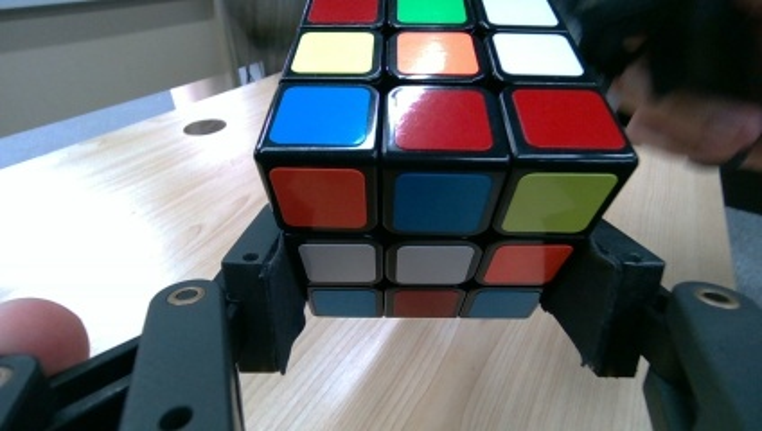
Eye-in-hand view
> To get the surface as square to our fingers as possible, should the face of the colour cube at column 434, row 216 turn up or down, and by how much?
Turn it 31° up.
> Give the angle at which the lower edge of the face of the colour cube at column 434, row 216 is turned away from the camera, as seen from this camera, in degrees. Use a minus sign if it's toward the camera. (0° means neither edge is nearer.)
50
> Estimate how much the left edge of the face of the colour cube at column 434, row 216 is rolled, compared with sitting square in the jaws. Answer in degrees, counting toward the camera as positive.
-2
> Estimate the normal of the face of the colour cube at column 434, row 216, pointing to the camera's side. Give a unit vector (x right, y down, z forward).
(-0.03, 0.76, -0.64)
